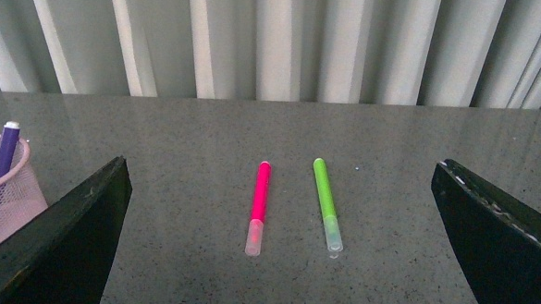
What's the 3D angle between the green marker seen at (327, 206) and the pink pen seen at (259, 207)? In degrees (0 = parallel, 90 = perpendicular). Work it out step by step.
Ends: upper (318, 158); lower (337, 257)
Axis, lower to upper (right, down, forward): [-0.01, -0.63, 0.78]
Other ends: upper (266, 161); lower (251, 255)
Other axis, lower to upper: [0.09, -0.62, 0.78]
Result: 6°.
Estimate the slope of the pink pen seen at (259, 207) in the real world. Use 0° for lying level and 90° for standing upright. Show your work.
Ends: lower (251, 255); upper (266, 161)
Axis, upper to lower (right, down, forward): [-0.09, 0.62, -0.78]
Up: [0.03, -0.79, -0.61]
Result: 1°.
